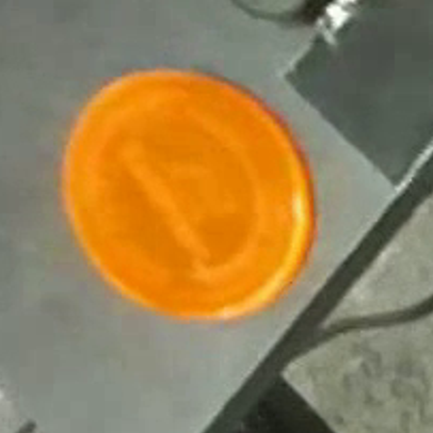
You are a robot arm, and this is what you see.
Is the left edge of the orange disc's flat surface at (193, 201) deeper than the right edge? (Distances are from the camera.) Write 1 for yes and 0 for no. 1
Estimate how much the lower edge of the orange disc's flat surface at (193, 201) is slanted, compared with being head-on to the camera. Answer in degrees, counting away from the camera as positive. -3
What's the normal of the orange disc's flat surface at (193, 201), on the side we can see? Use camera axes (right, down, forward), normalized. [-0.57, -0.03, -0.82]
